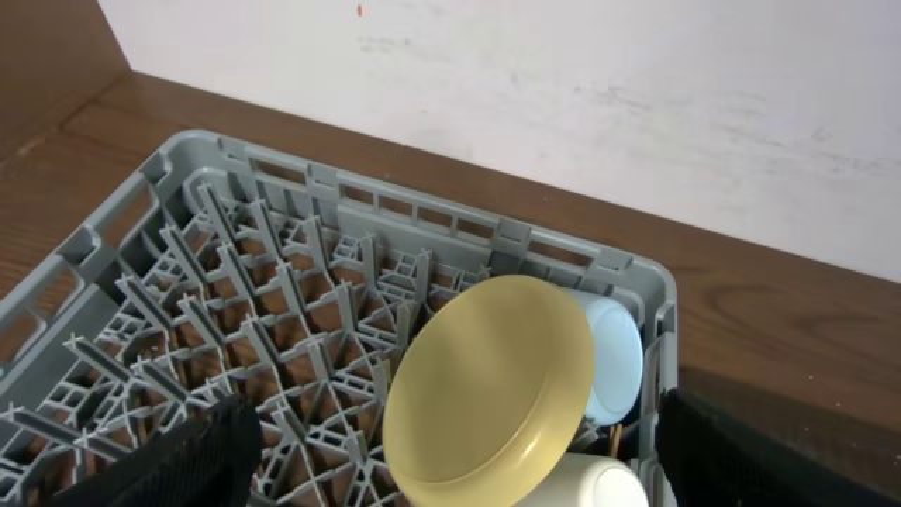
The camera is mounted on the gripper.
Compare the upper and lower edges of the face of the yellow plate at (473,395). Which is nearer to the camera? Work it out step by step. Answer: Normal (right, down, forward): [-0.65, -0.60, -0.47]
Result: the lower edge
